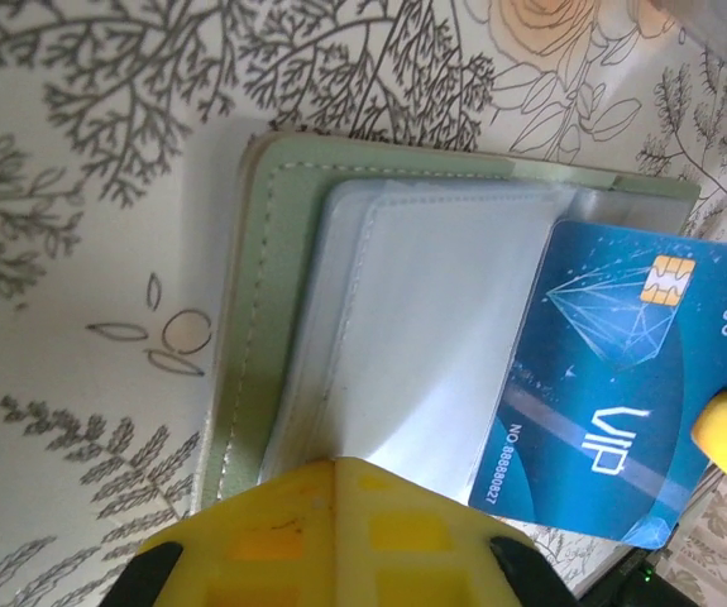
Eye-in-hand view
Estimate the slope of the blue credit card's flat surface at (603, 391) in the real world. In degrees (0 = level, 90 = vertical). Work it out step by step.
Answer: Normal (right, down, forward): x=-0.11, y=0.32, z=-0.94
Up: x=0.63, y=0.40, z=-0.67
Result: 47 deg
